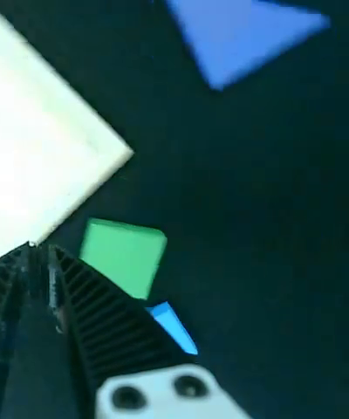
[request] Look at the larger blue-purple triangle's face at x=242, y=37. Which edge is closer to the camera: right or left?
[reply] left
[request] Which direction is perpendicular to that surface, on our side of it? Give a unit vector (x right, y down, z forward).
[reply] x=0.25, y=0.40, z=-0.88
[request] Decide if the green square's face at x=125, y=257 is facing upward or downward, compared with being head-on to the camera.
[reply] down
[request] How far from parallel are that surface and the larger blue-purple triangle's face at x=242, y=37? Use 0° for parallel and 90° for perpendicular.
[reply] 1 deg
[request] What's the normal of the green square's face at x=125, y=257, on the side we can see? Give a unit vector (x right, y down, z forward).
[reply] x=0.22, y=0.40, z=-0.89
